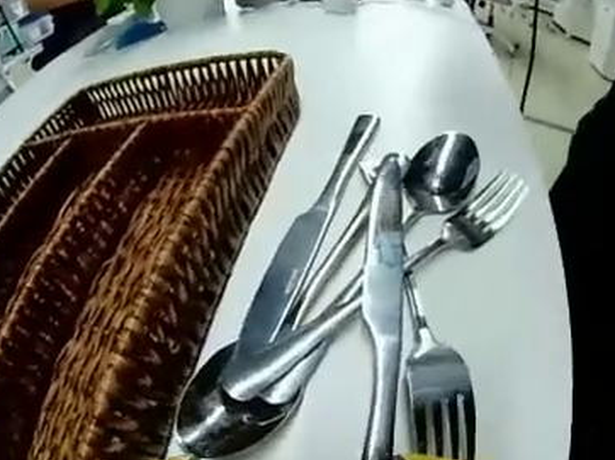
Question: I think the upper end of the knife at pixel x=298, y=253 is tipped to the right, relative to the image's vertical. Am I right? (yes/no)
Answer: yes

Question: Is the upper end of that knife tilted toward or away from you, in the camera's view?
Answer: away from me

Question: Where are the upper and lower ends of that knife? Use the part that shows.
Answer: x=373, y=114 and x=224, y=393

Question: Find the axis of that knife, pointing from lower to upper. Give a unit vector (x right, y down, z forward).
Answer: x=0.38, y=-0.70, z=0.60

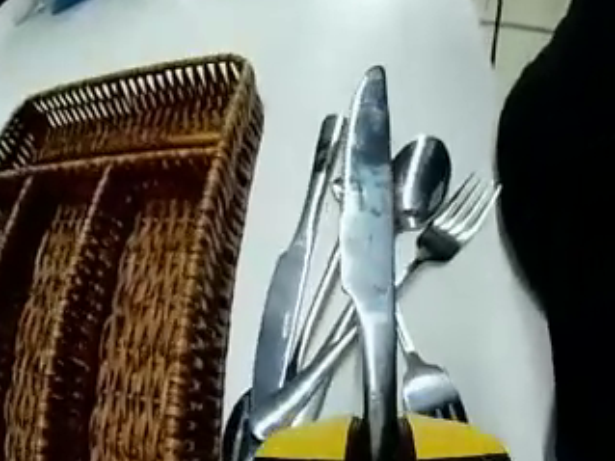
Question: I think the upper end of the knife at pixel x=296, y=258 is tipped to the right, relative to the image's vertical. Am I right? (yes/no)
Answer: yes

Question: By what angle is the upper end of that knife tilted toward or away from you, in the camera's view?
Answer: away from me by 28 degrees

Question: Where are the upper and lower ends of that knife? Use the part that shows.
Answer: x=338, y=116 and x=260, y=401

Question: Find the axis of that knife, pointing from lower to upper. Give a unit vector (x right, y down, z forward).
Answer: x=0.24, y=-0.85, z=0.48

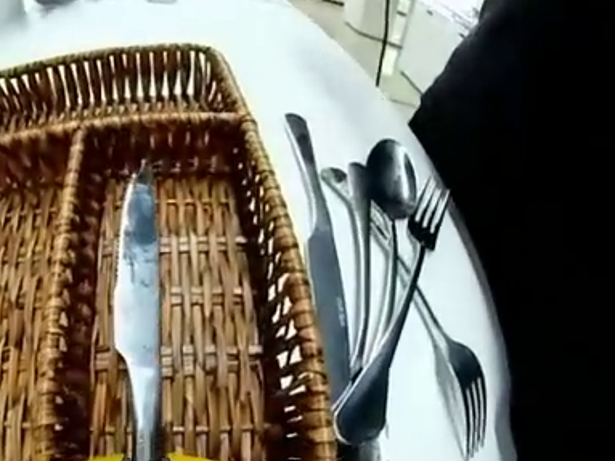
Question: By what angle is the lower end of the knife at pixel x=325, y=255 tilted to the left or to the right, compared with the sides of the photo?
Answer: to the right by 8 degrees

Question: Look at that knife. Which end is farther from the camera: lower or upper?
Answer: the upper end

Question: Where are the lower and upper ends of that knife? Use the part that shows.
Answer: x=333, y=400 and x=293, y=113

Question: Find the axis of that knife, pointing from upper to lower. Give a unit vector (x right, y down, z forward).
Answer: x=0.10, y=0.78, z=-0.61

